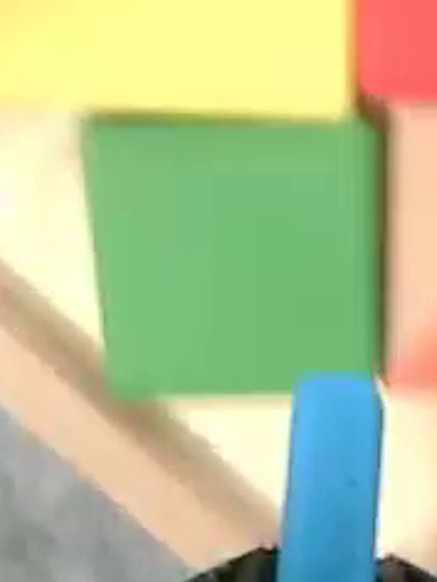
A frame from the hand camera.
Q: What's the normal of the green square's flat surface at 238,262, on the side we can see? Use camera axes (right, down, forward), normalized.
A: x=-0.15, y=0.27, z=-0.95
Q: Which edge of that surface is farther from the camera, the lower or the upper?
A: Lower.
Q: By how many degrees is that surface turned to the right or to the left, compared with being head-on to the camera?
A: 8 degrees left.
